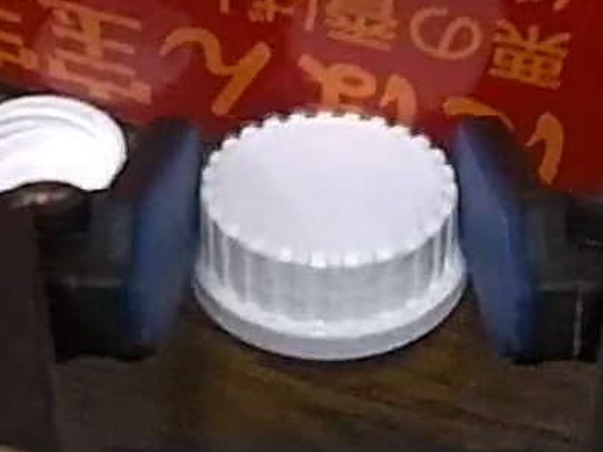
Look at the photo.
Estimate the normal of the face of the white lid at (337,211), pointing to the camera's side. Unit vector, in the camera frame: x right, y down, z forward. [0.00, -0.68, -0.74]
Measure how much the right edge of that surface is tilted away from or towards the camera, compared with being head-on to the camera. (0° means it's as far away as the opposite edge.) 1 deg away from the camera
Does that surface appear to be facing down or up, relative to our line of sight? up
